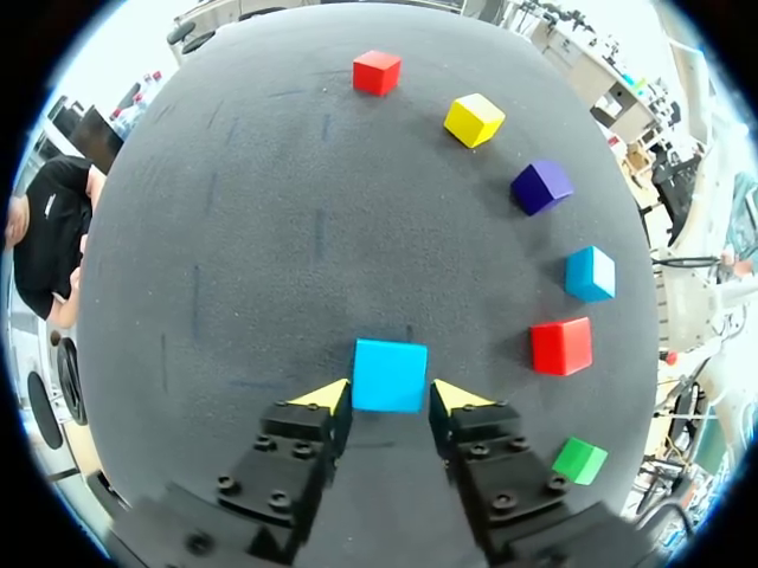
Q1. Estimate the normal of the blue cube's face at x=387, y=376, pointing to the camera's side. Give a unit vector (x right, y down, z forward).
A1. (0.06, -0.21, -0.98)

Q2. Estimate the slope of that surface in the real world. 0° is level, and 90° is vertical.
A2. 1 degree

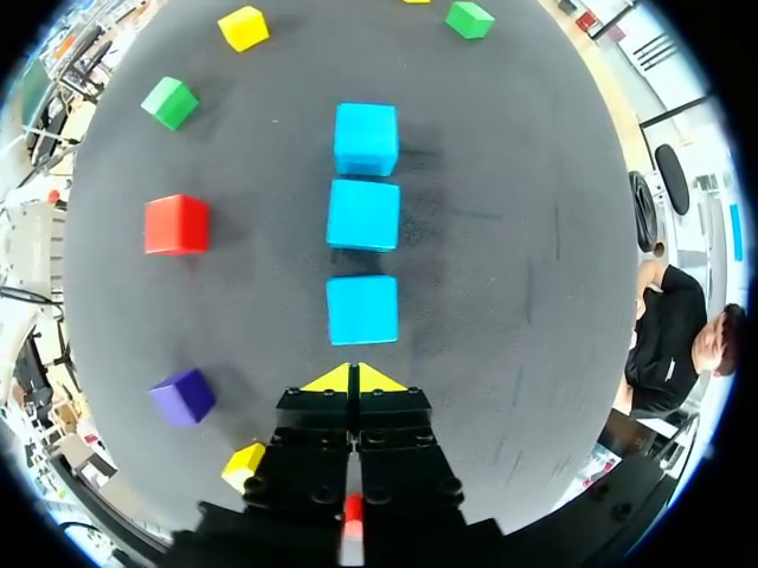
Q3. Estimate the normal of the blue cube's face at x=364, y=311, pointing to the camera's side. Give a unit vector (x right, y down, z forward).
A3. (0.12, 0.07, -0.99)

